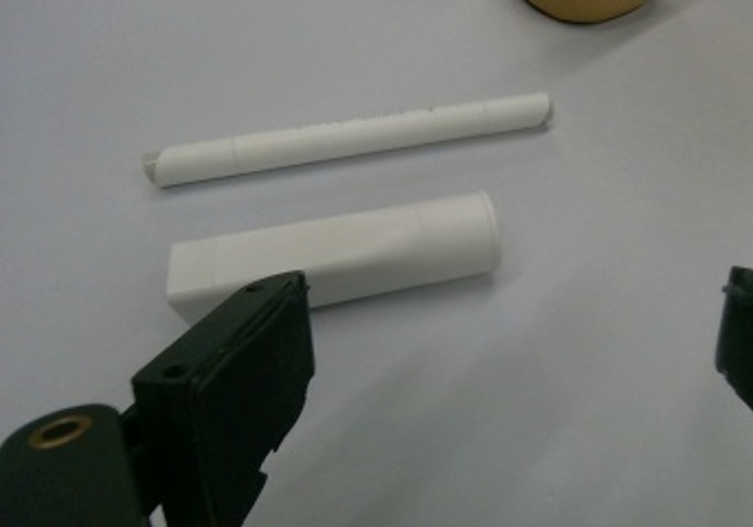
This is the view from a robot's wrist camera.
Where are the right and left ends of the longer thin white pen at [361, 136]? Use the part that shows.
[552, 107] and [145, 171]
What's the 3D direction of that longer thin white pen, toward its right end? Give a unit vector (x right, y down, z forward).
(0.98, -0.21, 0.02)
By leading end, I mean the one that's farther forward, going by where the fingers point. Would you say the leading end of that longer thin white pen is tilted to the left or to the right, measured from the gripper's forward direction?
Right
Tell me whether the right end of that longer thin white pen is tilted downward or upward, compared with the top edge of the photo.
Up
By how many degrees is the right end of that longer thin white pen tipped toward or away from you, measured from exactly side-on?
3° away
